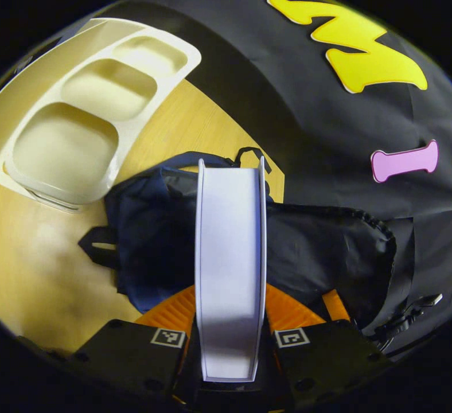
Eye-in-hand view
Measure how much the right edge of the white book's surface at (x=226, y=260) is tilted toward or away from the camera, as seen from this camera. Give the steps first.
Normal (right, down, forward): [-0.02, -0.26, -0.96]
Result: toward by 1°
